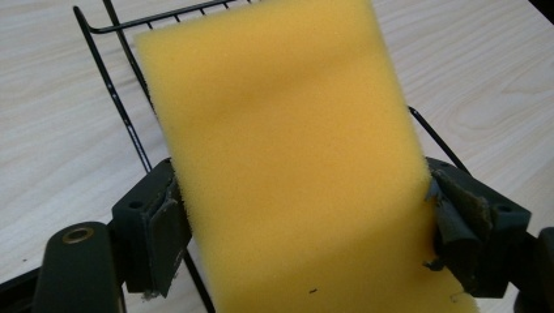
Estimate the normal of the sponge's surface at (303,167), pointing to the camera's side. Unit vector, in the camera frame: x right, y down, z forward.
(0.09, -0.08, -0.99)
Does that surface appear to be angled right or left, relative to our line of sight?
right
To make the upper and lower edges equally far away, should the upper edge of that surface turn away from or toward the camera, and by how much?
turn it toward the camera by 3°
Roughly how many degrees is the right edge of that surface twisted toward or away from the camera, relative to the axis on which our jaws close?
away from the camera by 5°
